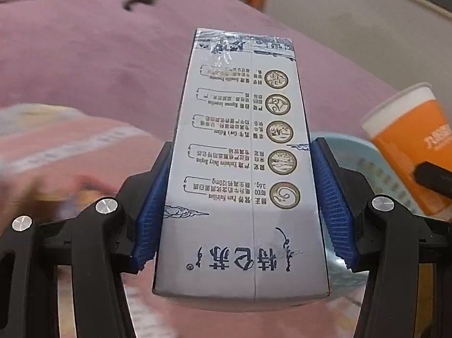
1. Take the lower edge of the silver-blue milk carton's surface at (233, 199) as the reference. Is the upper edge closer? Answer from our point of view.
nope
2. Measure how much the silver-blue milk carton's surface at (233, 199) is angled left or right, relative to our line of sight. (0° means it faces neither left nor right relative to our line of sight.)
6° right
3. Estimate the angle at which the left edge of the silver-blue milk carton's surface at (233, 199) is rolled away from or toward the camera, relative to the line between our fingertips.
7° toward
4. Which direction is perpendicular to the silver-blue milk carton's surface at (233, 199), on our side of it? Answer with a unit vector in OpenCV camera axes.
(0.07, -0.40, -0.91)
